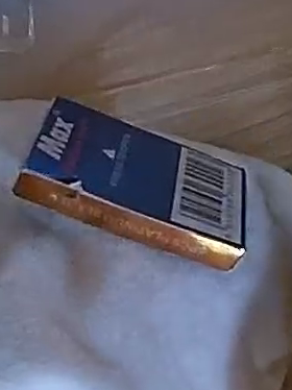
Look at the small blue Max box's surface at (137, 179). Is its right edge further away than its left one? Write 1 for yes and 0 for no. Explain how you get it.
Normal (right, down, forward): [0.37, -0.66, -0.66]
Result: 1
